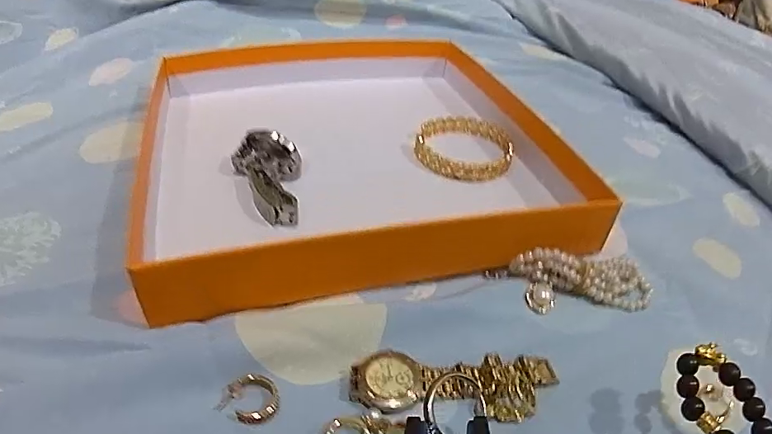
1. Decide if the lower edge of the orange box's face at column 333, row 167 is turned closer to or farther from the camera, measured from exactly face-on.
closer
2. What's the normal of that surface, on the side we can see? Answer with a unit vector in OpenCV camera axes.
[0.10, -0.77, -0.63]
